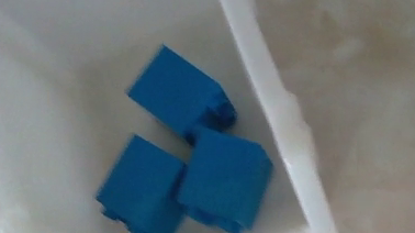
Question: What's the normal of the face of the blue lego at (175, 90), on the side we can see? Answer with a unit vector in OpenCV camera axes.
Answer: (-0.32, -0.39, -0.86)

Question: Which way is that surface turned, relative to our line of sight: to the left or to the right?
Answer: left

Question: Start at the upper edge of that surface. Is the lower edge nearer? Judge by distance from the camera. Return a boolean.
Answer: true

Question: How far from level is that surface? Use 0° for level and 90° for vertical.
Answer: 1°

